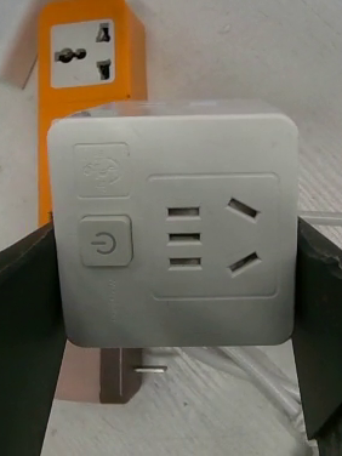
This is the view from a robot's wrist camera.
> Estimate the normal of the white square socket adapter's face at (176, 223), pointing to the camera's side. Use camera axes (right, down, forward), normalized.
(-0.05, 0.29, -0.96)
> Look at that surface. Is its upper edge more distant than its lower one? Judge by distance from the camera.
No
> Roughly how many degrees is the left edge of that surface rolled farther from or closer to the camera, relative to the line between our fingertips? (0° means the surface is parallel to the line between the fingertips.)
Closer by 1 degree
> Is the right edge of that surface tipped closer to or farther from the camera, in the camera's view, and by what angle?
Closer by 3 degrees
